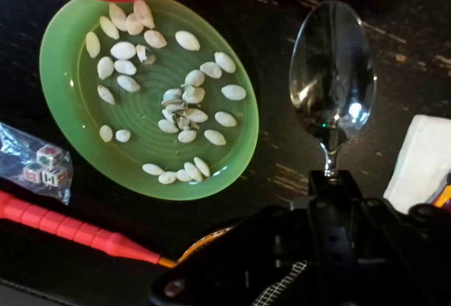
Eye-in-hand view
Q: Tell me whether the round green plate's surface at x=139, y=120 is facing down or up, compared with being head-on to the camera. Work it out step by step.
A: Normal (right, down, forward): (-0.27, 0.52, -0.81)
Result: down
